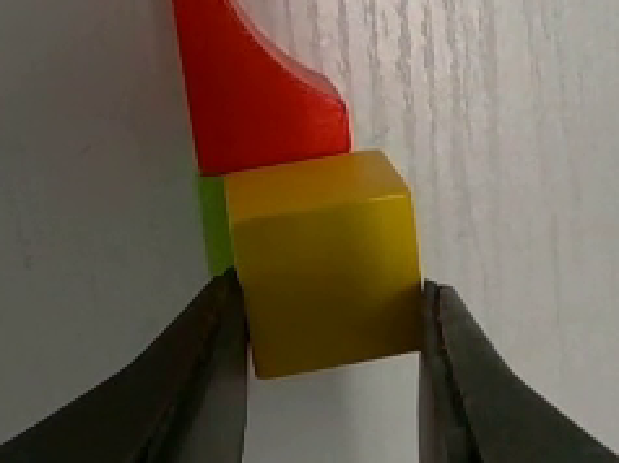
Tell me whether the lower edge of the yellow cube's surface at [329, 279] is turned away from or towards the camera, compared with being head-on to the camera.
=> away from the camera
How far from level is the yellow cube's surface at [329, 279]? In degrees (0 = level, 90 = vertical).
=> 4°
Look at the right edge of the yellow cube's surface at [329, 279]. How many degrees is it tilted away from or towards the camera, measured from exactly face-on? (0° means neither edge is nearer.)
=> 5° away from the camera
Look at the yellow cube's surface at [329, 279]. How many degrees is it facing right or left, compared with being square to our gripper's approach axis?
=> 10° right
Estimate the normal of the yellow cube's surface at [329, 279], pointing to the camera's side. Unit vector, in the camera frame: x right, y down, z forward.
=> x=0.07, y=0.25, z=-0.97
